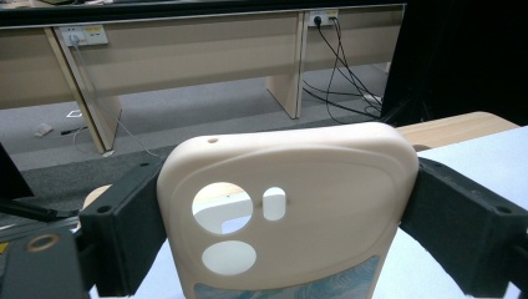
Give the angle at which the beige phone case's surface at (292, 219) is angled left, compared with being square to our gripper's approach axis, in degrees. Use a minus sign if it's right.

-6

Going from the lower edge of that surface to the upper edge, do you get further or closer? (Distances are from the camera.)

Closer.

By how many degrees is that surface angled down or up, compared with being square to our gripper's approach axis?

6° down.

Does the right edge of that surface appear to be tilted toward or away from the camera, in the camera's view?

Away.

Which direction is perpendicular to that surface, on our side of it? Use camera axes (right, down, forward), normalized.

[0.11, 0.39, -0.91]

